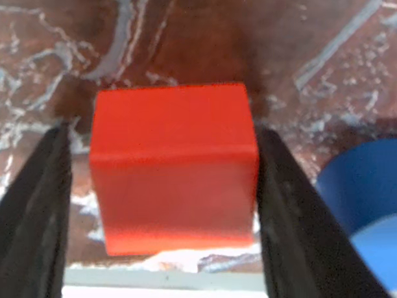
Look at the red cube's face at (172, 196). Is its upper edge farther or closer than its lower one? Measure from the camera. closer
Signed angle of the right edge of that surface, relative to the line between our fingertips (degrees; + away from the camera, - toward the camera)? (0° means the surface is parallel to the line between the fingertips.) 1
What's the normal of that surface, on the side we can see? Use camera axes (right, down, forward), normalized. (0.08, 0.81, -0.59)
